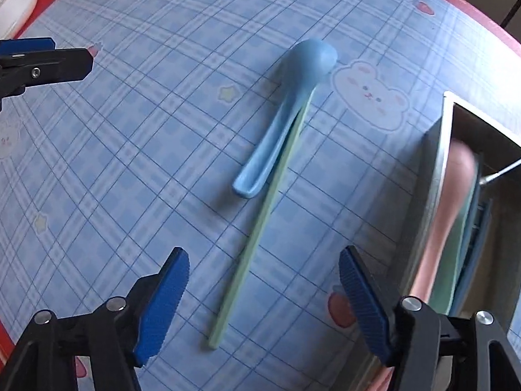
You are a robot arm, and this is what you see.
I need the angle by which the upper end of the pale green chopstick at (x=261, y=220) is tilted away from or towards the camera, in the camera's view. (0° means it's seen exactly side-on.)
Away by 7°
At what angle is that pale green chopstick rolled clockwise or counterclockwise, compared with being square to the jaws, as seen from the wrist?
Clockwise by 23°
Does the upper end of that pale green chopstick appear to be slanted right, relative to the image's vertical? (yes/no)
Yes
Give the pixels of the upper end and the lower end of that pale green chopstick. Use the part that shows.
(x=310, y=90) and (x=210, y=348)
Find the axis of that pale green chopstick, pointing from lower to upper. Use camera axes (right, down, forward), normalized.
x=0.36, y=-0.92, z=0.17
